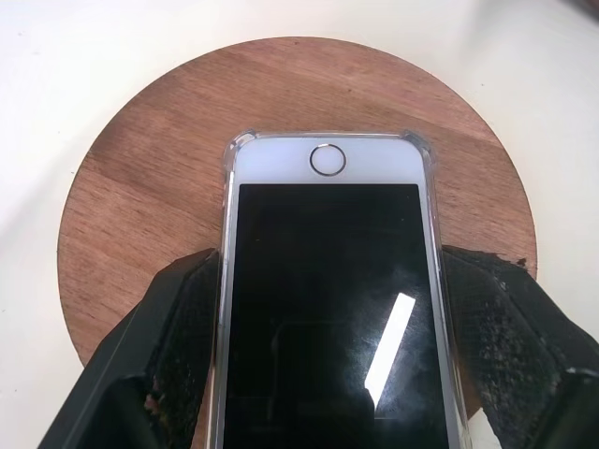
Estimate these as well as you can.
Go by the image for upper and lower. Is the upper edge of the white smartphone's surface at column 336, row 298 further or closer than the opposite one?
Further.
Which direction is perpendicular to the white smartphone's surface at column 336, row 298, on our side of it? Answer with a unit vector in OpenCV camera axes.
x=-0.02, y=-0.40, z=-0.92
